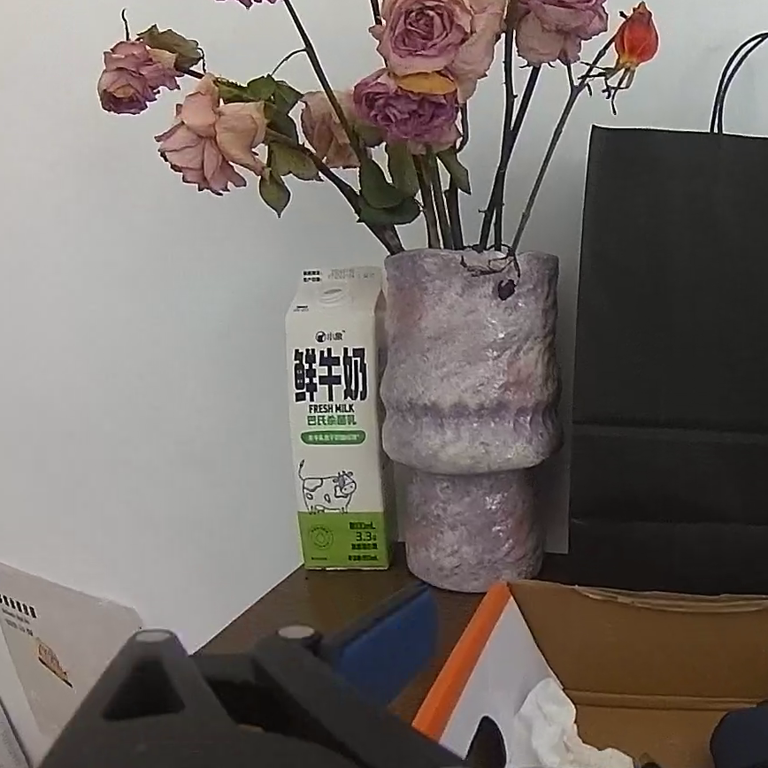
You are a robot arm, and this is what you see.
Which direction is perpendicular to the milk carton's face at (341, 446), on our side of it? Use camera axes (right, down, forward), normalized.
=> (-0.17, 0.11, -0.98)
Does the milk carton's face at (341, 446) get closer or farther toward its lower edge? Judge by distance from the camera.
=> Farther.
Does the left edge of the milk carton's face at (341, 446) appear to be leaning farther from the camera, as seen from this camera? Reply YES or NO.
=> YES
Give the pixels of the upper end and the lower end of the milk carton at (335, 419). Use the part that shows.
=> (335, 267) and (346, 571)
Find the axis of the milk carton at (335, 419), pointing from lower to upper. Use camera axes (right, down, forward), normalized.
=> (-0.02, -0.99, -0.11)
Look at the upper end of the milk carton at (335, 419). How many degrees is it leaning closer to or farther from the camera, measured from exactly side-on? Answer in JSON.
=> {"direction": "closer", "degrees": 9}
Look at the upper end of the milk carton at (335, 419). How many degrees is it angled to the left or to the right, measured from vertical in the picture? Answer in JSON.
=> {"direction": "left", "degrees": 2}
